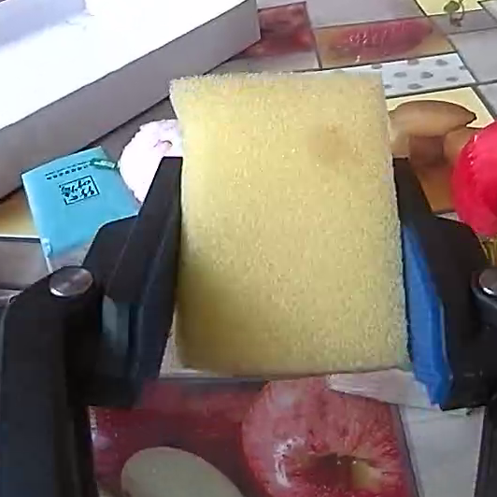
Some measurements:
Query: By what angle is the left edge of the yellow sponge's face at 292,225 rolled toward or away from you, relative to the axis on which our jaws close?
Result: away from me by 3°
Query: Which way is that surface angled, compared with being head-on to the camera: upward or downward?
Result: upward
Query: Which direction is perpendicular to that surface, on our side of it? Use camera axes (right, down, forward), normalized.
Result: x=-0.11, y=-0.16, z=-0.98
